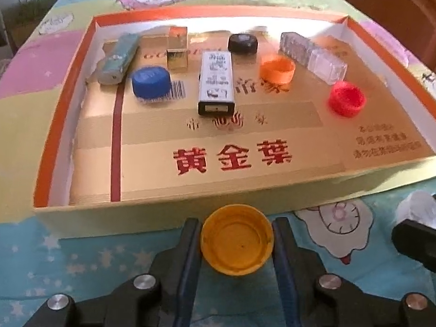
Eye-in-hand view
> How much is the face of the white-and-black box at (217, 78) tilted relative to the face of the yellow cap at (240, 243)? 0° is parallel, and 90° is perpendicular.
21 degrees.
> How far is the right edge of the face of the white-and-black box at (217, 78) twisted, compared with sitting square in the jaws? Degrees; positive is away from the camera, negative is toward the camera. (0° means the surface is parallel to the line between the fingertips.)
5
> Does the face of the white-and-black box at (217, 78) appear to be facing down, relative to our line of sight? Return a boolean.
False
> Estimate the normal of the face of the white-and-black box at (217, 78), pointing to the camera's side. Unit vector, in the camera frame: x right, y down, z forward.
(0.06, -0.66, -0.75)
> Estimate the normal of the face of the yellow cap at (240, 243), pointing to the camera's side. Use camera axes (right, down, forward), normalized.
(0.06, -0.35, -0.93)
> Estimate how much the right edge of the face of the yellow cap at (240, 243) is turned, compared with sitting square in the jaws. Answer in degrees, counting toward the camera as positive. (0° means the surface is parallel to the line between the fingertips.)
-7
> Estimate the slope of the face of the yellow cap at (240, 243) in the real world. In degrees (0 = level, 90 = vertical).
17 degrees.
